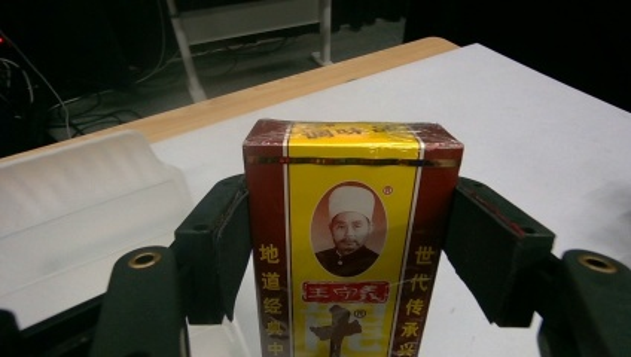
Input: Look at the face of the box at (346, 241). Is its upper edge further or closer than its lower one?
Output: closer
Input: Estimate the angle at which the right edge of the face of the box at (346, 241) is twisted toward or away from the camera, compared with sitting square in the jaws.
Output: 0 deg
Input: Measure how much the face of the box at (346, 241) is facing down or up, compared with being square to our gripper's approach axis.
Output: down by 4 deg
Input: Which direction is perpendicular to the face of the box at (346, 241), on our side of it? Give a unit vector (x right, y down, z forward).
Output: (0.00, 0.36, -0.93)
